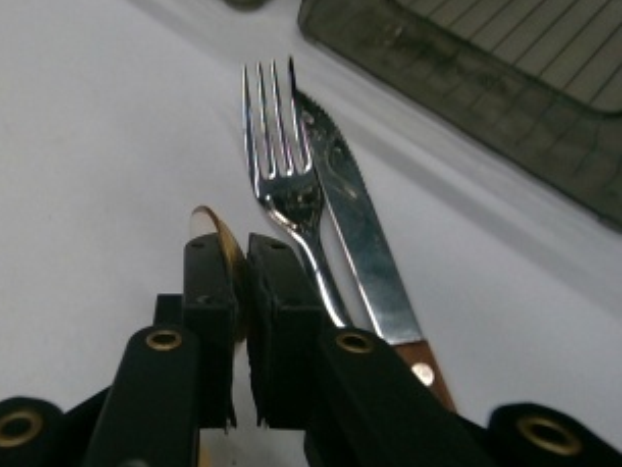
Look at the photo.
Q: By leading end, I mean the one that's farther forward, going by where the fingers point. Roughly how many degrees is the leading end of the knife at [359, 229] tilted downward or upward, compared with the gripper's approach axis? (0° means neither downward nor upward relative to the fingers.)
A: 43° up
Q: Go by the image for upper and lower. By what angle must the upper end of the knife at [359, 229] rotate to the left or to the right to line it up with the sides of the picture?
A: turn it 22° right
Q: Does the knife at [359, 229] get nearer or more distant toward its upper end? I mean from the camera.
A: more distant
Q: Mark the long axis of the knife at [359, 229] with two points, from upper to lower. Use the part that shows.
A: [289, 62] and [434, 413]
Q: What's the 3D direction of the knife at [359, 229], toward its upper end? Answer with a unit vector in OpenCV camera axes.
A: x=-0.29, y=-0.86, z=0.42
